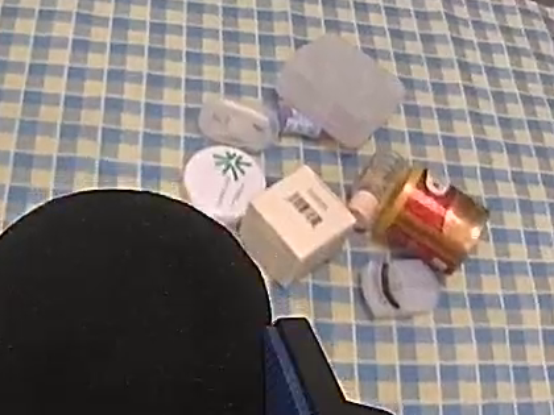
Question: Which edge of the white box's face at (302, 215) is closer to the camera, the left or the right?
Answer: Left

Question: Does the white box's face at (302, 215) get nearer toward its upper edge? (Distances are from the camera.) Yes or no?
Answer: No

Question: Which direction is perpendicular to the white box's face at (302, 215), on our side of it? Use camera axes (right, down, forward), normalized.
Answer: (0.19, -0.50, -0.85)

